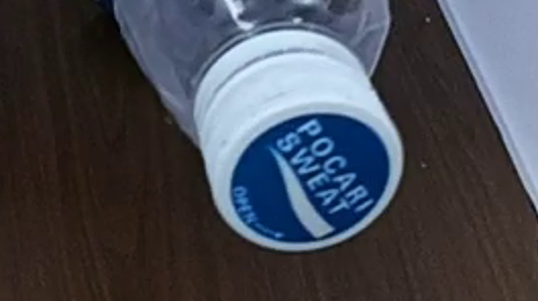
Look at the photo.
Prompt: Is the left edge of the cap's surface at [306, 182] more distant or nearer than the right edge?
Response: nearer

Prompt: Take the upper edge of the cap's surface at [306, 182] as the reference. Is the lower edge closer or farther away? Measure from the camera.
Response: farther away

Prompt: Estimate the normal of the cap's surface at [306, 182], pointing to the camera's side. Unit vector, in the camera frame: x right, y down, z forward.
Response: x=0.16, y=0.54, z=-0.83

